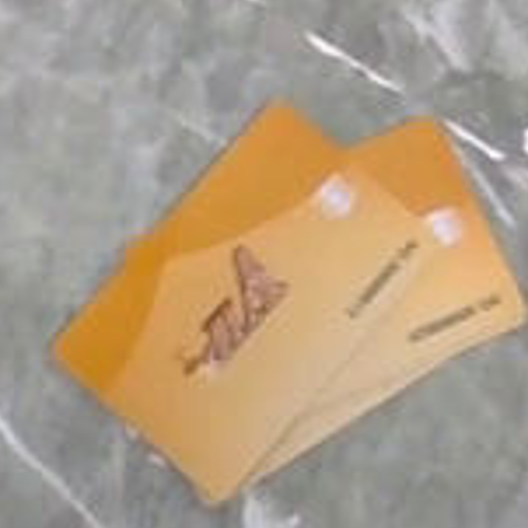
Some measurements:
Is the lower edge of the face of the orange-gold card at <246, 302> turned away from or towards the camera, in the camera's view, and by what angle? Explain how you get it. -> Normal (right, down, forward): [0.19, -0.34, -0.92]
Result: Towards by 19 deg
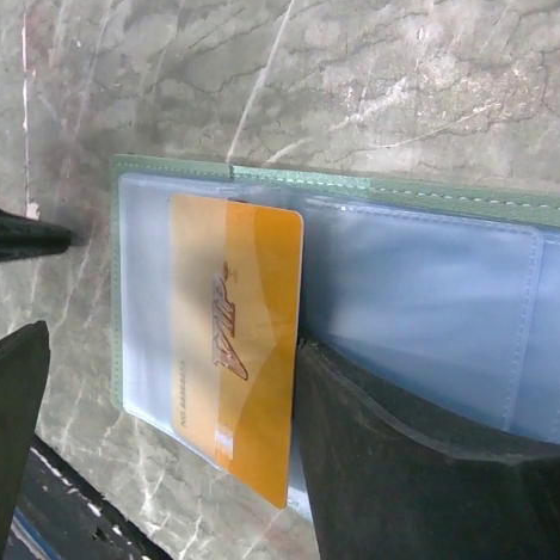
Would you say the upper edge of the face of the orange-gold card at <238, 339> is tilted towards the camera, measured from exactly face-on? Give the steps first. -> Normal (right, down, forward): [-0.67, 0.15, -0.73]
Result: Yes
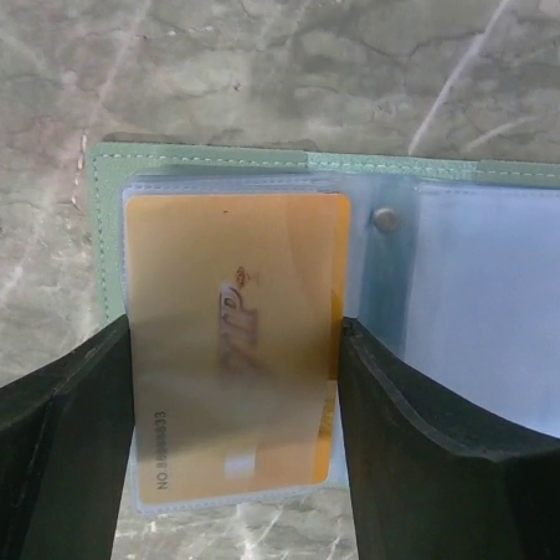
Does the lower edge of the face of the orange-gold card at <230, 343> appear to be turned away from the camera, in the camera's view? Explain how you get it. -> Normal (right, down, forward): [0.17, 0.28, -0.94]
Result: Yes
